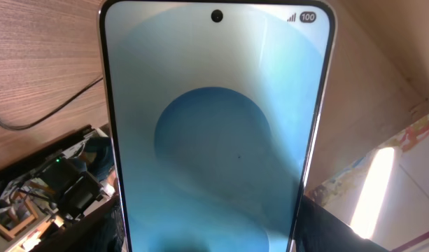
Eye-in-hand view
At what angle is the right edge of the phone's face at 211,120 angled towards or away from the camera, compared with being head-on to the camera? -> 0°
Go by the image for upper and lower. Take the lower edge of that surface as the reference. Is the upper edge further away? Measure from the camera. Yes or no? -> no
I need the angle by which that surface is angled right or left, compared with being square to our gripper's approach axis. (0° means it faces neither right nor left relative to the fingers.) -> left by 1°
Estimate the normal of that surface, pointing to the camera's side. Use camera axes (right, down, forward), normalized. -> (0.01, 0.34, -0.94)
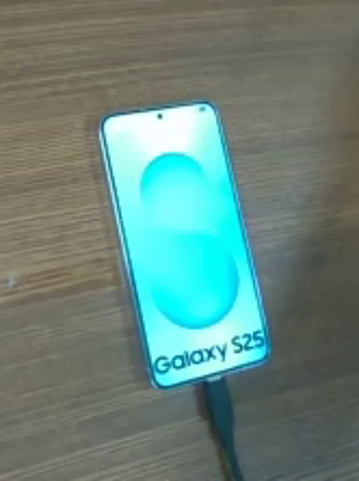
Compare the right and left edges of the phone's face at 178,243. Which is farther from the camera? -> the right edge
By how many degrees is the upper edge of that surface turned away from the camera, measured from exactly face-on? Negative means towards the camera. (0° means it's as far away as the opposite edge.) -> 5
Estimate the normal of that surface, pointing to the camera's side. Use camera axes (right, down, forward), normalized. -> (0.34, -0.09, -0.94)
